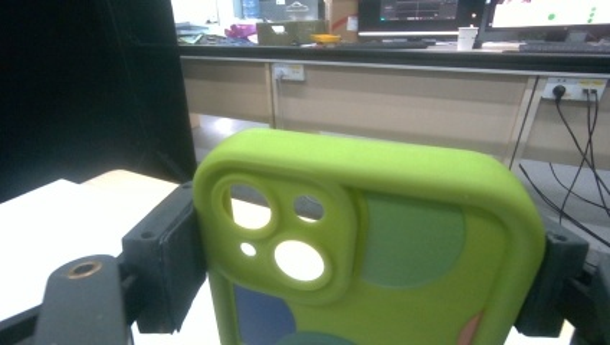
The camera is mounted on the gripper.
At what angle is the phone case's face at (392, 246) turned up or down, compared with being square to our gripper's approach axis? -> 5 degrees down
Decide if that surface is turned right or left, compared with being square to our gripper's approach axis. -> left
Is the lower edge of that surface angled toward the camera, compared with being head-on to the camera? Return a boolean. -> false
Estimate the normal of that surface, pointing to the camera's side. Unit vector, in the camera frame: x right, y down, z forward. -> [-0.25, 0.37, -0.90]
